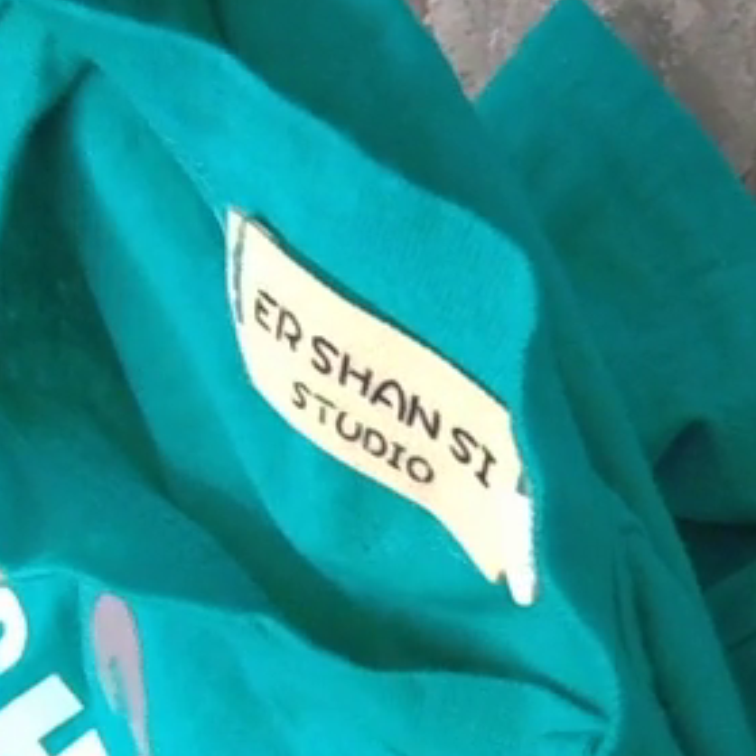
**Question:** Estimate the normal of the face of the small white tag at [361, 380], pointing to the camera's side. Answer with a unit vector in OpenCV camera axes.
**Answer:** x=-0.76, y=0.22, z=-0.61

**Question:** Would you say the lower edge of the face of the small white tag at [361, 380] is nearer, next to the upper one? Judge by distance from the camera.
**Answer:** Nope

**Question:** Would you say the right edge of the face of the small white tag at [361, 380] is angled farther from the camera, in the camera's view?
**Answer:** Nope

